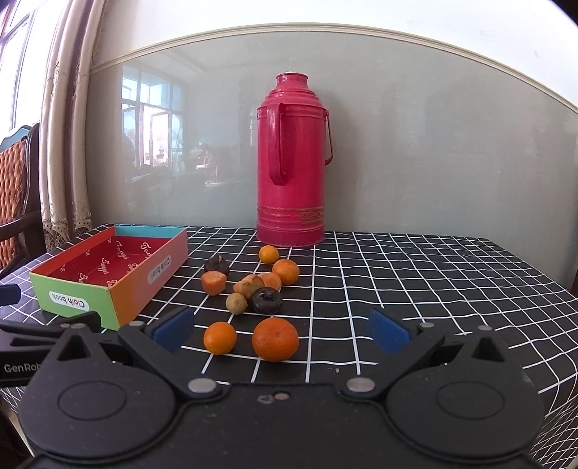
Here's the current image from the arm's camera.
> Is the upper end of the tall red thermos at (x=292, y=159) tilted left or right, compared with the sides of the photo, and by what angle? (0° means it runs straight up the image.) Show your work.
Ends: upper (x=296, y=72); lower (x=288, y=247)
Result: 3° right.
